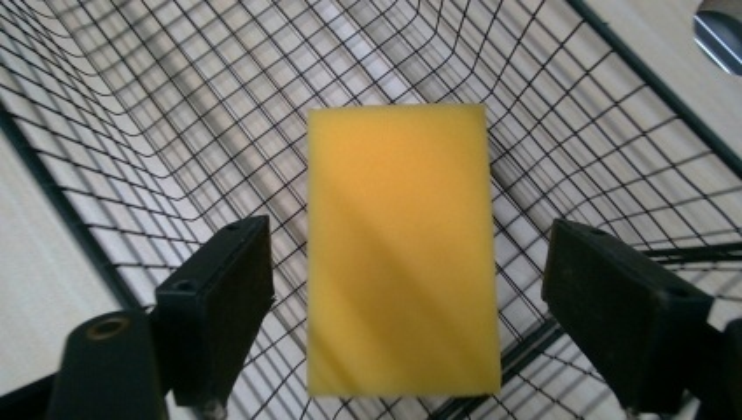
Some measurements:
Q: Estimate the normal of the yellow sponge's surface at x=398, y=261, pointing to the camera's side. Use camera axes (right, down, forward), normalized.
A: x=-0.03, y=-0.15, z=-0.99
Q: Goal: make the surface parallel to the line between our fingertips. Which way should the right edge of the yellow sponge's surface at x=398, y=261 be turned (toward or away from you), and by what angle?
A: Turn it away from me by 2°
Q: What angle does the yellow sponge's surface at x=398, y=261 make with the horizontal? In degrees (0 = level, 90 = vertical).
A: 1°
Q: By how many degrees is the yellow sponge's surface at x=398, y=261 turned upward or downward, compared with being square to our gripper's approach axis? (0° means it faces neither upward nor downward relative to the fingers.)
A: Up by 26°
